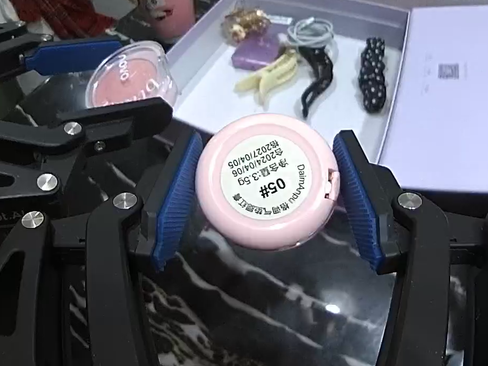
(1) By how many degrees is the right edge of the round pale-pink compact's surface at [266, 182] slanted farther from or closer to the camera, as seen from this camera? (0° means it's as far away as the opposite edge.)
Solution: closer by 6°
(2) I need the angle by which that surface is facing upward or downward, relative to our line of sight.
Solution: up by 14°
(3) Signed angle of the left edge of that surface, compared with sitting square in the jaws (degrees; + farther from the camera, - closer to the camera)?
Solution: 6
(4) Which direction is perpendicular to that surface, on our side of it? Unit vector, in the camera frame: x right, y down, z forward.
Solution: x=-0.16, y=-0.24, z=-0.96
